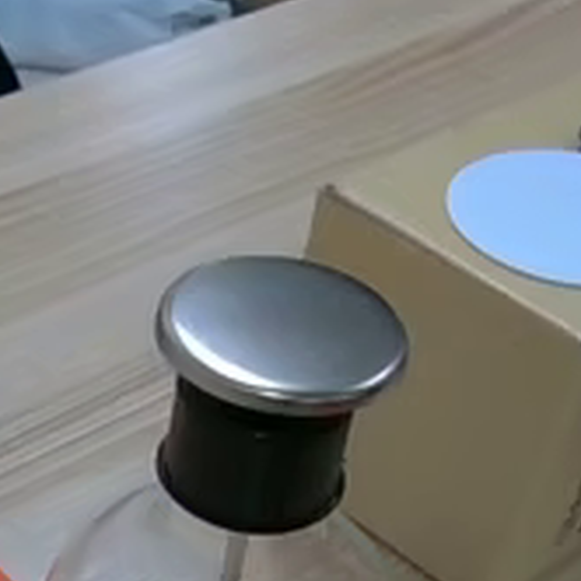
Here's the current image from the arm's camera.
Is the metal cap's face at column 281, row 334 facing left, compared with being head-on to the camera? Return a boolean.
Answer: False
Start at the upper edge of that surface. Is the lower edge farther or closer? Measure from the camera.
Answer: Closer
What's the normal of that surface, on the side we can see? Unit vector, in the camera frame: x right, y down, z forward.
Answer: (0.15, -0.81, -0.57)
